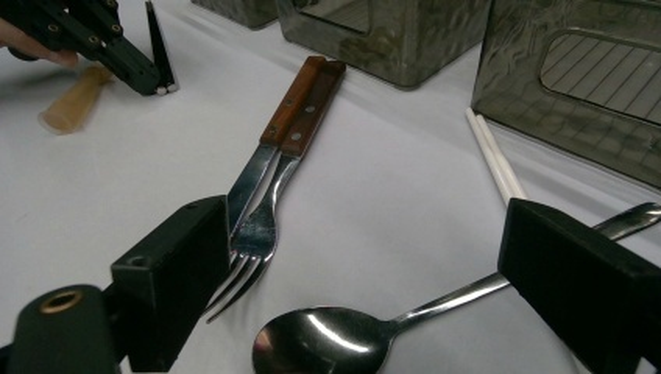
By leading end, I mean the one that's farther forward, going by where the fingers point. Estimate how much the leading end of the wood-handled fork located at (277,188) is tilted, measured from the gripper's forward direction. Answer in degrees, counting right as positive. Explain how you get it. Ends: upper (333,58); lower (218,325)
Axis, lower to upper (right, down, forward): x=0.25, y=-0.79, z=0.56
Fingers: x=-0.01, y=-0.31, z=0.95
Result: 18
